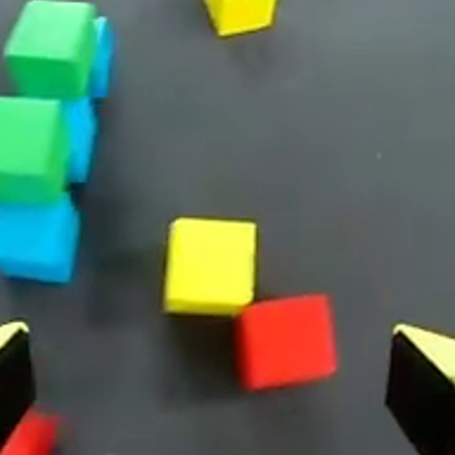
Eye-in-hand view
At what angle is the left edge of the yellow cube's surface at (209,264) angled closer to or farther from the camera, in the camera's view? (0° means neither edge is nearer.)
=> 4° closer
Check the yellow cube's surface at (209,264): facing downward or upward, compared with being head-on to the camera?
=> up
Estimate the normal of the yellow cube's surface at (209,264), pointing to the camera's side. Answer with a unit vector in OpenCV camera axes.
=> (0.09, -0.32, -0.94)
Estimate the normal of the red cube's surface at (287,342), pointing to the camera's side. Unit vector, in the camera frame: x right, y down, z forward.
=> (0.10, -0.34, -0.94)
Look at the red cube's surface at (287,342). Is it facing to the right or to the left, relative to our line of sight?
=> right
